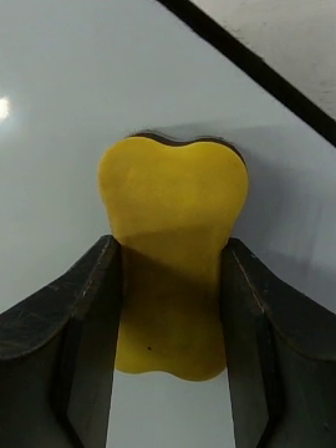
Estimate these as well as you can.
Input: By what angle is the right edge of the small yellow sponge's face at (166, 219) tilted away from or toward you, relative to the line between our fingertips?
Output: 6 deg toward
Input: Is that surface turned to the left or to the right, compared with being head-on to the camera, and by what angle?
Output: 7 deg left
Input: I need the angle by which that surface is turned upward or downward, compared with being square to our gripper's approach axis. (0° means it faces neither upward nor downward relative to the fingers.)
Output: 35 deg up
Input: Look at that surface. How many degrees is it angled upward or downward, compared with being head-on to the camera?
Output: 20 deg down
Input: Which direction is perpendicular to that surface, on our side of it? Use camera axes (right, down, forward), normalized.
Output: [-0.11, 0.34, -0.93]
